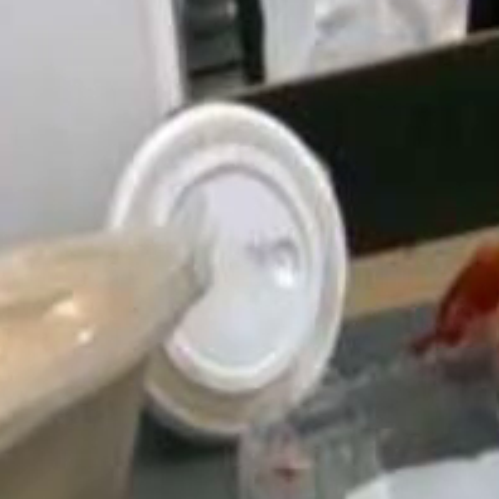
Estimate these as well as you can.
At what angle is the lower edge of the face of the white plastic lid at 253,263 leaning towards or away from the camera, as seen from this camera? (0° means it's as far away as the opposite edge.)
11° towards the camera
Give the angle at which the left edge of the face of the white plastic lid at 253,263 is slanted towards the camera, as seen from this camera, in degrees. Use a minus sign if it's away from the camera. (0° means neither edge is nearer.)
14
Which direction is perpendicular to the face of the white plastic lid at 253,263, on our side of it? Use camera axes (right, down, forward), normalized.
x=0.23, y=-0.19, z=-0.95
